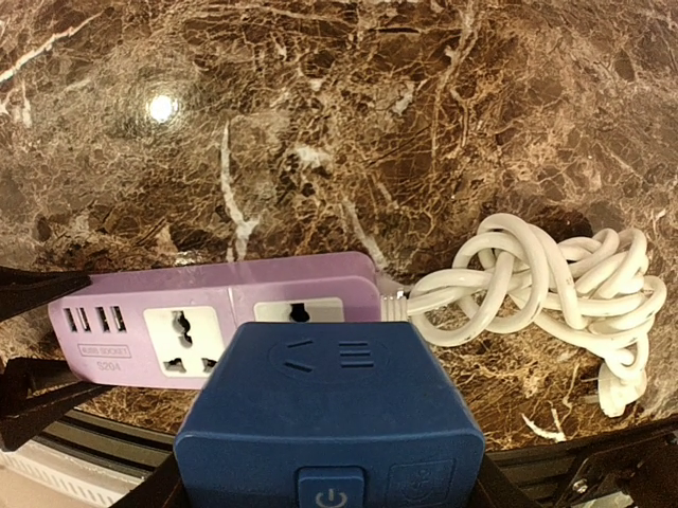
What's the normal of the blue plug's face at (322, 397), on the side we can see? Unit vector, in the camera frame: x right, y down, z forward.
[0.00, -0.98, -0.21]
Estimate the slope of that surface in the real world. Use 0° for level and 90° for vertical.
86°
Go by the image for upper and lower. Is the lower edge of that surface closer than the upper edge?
Yes
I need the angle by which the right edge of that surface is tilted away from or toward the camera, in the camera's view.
1° toward the camera
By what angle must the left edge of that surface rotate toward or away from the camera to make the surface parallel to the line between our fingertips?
0°
